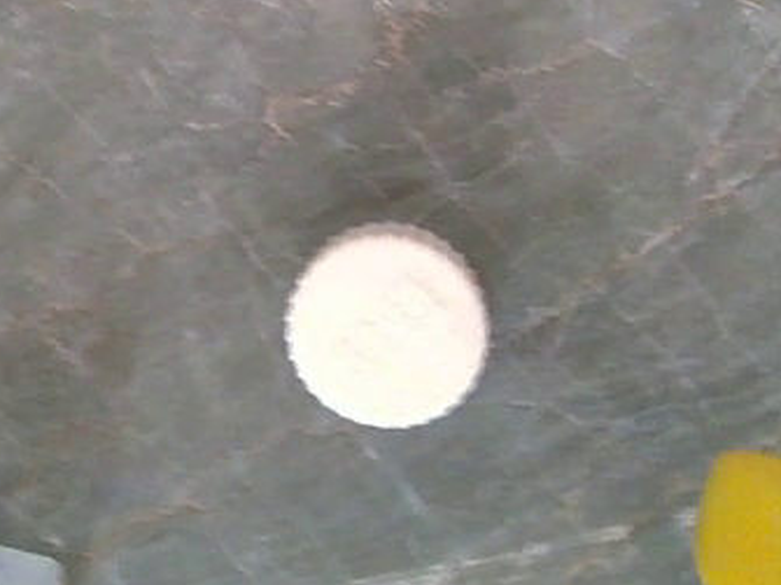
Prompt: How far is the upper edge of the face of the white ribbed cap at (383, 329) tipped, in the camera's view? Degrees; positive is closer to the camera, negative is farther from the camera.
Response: 16

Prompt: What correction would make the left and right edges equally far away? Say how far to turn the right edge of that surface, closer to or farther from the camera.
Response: Turn it 7 degrees farther from the camera.

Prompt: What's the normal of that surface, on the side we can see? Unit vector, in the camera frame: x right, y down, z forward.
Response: (-0.11, 0.24, -0.97)

